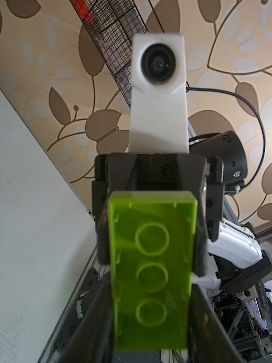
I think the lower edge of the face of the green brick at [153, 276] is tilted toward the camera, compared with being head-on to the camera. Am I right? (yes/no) no
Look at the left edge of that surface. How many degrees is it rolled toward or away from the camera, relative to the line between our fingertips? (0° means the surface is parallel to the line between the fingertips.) 0°
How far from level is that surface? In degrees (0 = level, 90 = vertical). 79°
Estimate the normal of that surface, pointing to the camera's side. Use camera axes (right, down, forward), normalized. x=-0.08, y=0.16, z=-0.98
